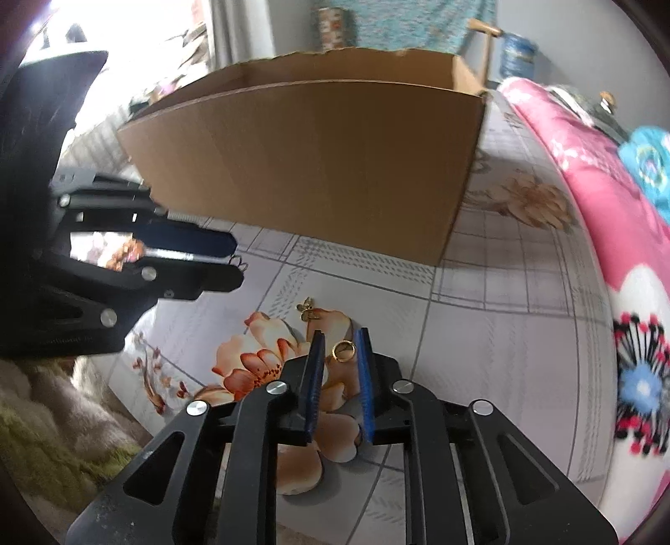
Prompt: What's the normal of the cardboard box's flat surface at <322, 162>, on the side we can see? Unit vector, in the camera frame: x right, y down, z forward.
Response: x=-0.35, y=0.81, z=-0.47

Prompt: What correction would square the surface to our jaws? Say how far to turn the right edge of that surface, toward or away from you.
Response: turn it 20° away from me

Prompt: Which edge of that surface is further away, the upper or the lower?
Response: lower

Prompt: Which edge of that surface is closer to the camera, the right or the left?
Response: right

